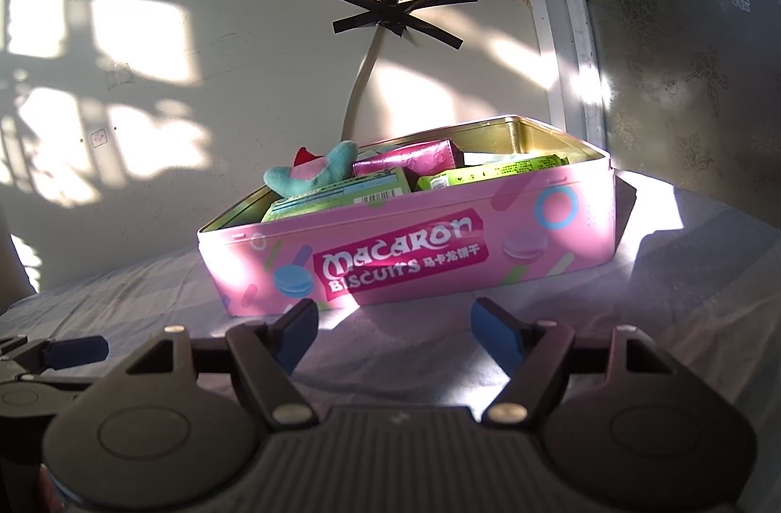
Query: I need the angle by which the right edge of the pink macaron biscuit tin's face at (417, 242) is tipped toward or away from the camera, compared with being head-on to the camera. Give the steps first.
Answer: Normal (right, down, forward): x=-0.11, y=0.44, z=-0.89
Result: 2° toward the camera
